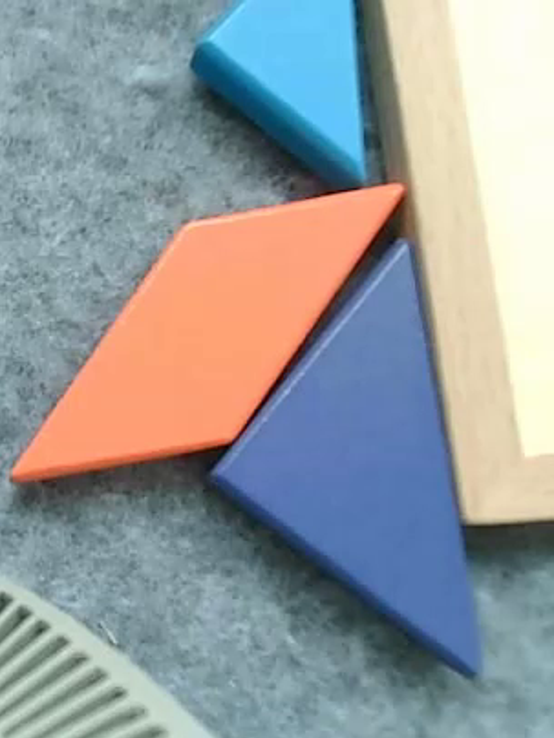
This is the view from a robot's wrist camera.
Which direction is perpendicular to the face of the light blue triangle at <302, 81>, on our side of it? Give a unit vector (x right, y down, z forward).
x=0.27, y=-0.17, z=-0.95
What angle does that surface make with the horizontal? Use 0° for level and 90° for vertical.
2 degrees
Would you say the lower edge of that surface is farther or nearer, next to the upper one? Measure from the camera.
nearer
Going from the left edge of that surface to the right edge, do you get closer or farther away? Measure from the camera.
farther away
